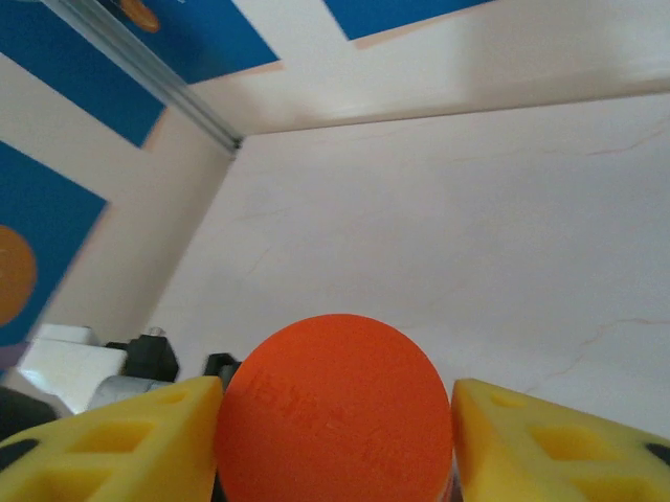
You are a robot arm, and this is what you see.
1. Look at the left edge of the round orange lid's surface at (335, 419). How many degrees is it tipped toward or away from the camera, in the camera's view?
6 degrees away from the camera.
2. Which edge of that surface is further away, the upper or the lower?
The upper edge.
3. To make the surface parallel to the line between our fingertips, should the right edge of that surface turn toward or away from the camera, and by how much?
Turn it 6 degrees away from the camera.
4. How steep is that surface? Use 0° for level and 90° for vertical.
27 degrees.
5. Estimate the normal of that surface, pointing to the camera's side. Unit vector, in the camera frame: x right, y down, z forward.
x=-0.10, y=-0.53, z=-0.84
